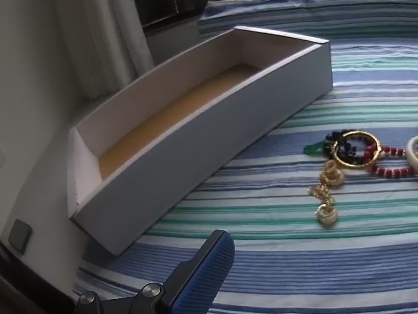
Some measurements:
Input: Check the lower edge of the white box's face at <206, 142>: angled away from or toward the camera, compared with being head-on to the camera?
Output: away
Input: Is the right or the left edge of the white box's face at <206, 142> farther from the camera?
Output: right
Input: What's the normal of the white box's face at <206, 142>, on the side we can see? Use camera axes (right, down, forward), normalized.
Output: [0.46, 0.42, -0.79]
